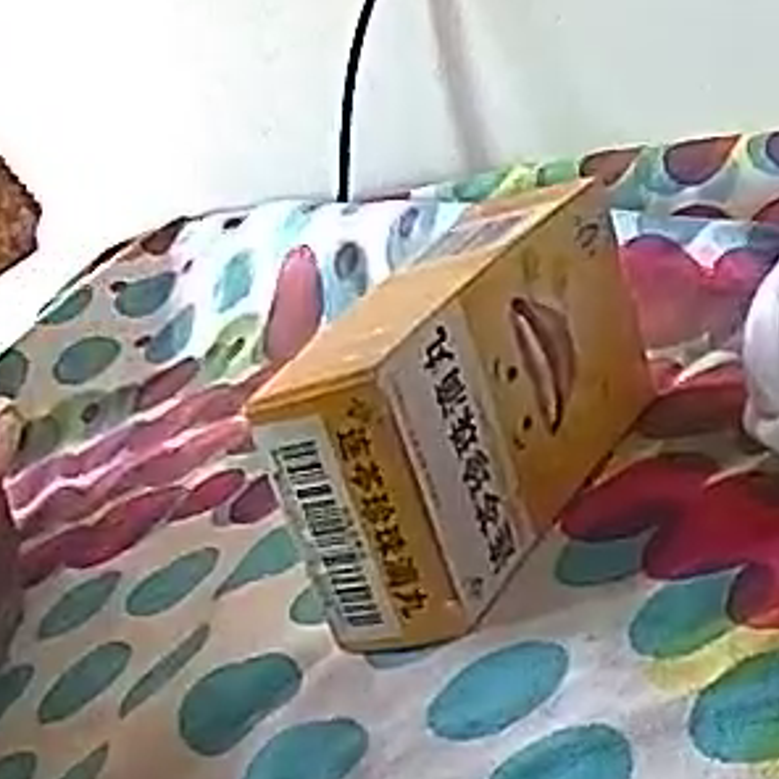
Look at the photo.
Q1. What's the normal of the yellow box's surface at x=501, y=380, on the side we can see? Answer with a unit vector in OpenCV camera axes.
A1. x=0.78, y=-0.14, z=-0.60

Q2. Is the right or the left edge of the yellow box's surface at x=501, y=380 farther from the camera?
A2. the right edge

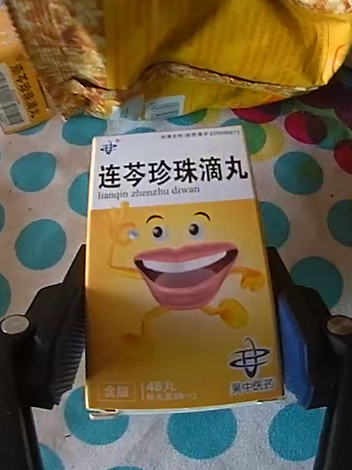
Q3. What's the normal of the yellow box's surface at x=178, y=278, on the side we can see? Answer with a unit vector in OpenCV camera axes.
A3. x=-0.02, y=-0.33, z=-0.94

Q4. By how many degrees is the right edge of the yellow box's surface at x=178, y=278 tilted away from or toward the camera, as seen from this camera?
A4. toward the camera by 1°

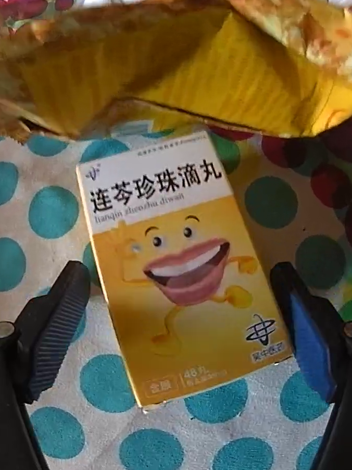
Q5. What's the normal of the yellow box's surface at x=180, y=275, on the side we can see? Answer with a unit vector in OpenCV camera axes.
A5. x=0.01, y=-0.24, z=-0.97

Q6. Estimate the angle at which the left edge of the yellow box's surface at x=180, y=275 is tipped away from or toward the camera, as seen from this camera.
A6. toward the camera by 1°

